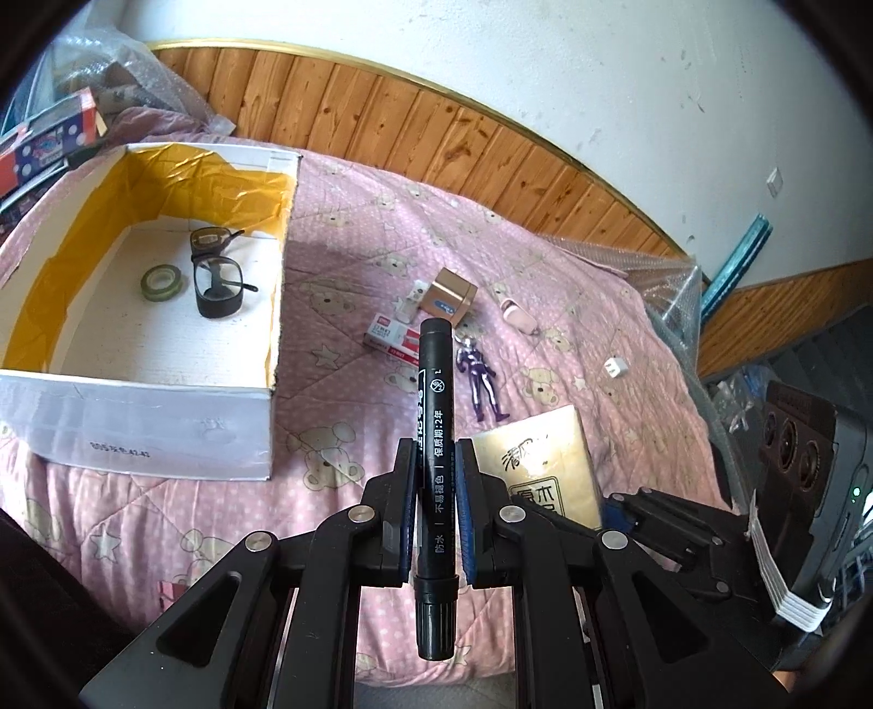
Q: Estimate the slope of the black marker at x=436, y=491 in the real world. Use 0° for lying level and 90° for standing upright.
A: 14 degrees
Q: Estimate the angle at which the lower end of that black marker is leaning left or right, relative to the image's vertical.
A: 0 degrees
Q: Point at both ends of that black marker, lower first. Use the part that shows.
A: x=436, y=661 and x=435, y=317
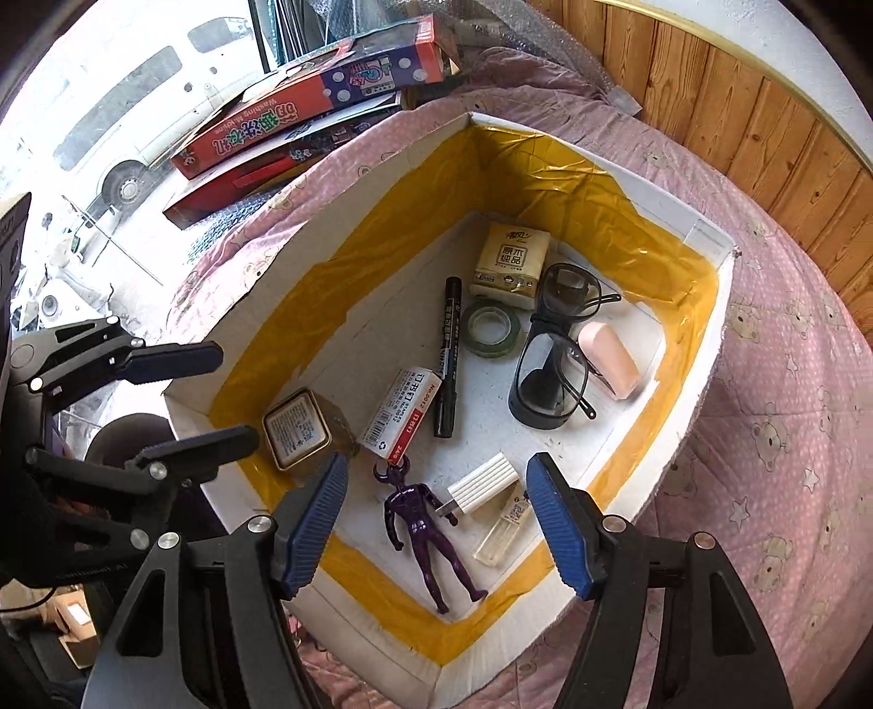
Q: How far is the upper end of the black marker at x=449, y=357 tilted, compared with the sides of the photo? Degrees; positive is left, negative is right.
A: -4
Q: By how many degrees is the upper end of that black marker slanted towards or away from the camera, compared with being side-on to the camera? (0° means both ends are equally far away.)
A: 23 degrees away from the camera
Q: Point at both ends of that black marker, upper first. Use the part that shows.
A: x=455, y=276 and x=443, y=438
